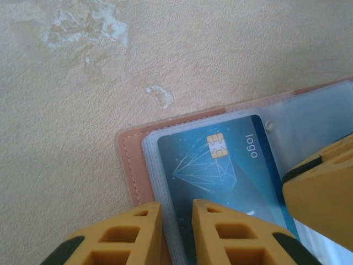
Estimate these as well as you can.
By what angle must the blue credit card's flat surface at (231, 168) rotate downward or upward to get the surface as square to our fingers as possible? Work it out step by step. Normal (right, down, forward): x=0.17, y=-0.14, z=-0.98
Fingers: x=0.00, y=-0.44, z=0.90
Result: Turn it down by 35 degrees.
